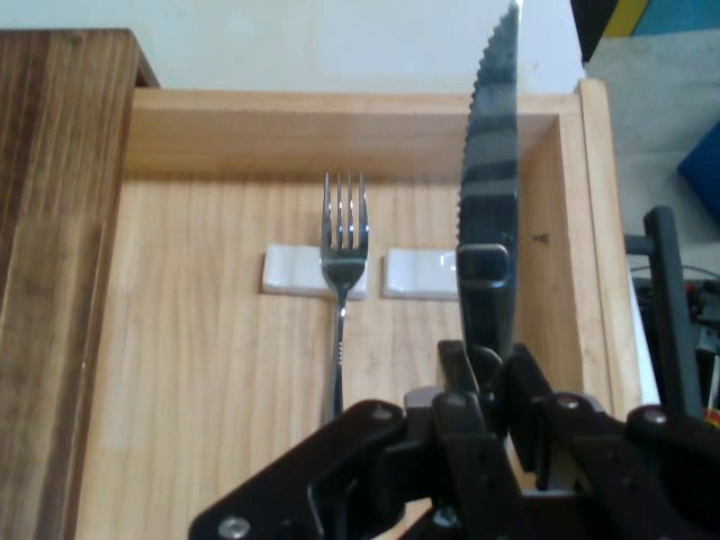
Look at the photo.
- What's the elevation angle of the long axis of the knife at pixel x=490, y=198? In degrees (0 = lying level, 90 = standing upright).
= 23°.
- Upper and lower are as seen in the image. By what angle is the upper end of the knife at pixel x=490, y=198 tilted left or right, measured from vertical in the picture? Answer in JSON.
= {"direction": "right", "degrees": 3}
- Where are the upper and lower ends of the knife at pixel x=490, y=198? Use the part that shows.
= x=501, y=2 and x=481, y=381
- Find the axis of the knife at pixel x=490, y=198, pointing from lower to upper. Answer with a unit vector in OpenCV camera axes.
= (0.04, -1.00, -0.07)
